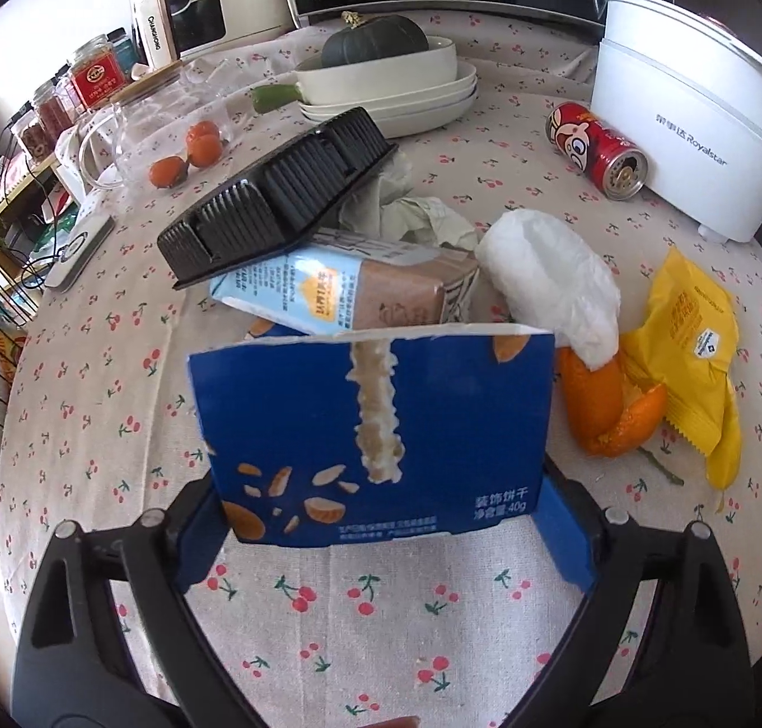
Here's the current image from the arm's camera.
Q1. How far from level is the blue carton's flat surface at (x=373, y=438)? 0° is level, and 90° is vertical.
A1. 40 deg

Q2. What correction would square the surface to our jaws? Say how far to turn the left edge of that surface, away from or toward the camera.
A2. turn it away from the camera by 4 deg

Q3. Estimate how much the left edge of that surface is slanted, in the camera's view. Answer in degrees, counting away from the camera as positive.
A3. -3

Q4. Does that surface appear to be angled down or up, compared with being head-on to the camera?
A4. down

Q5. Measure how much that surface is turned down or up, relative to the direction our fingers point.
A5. up by 5 deg

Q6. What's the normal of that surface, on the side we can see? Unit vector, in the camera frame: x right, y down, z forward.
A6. (0.08, 0.21, -0.97)

